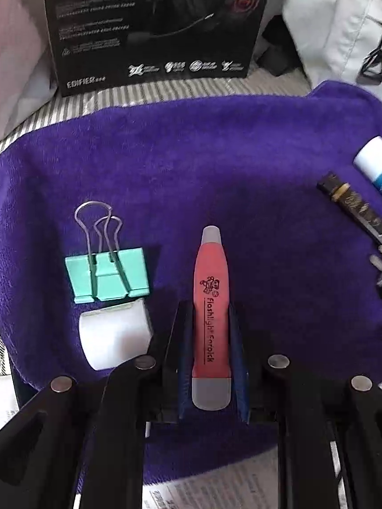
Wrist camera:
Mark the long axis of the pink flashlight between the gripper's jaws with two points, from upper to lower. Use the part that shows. x=210, y=226 and x=212, y=410
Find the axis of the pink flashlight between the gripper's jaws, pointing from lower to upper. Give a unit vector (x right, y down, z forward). x=0.02, y=-0.92, z=0.39
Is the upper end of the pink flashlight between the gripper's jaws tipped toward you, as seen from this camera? No
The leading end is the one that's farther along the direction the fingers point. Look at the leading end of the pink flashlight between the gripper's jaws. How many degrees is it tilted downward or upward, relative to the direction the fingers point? Up by 49 degrees
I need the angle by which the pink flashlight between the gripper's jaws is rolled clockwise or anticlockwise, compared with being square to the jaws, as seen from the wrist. 0 degrees
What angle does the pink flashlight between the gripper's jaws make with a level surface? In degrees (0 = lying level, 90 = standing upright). 1 degree
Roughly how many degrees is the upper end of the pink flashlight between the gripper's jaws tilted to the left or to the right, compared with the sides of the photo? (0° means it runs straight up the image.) 0 degrees
